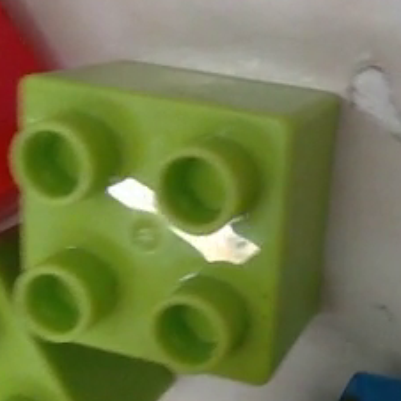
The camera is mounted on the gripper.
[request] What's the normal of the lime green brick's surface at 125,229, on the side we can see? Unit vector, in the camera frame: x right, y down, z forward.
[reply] (-0.42, 0.24, -0.87)
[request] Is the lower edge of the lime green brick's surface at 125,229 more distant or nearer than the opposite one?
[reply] More distant.
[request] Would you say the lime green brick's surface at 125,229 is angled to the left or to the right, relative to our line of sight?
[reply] Left.
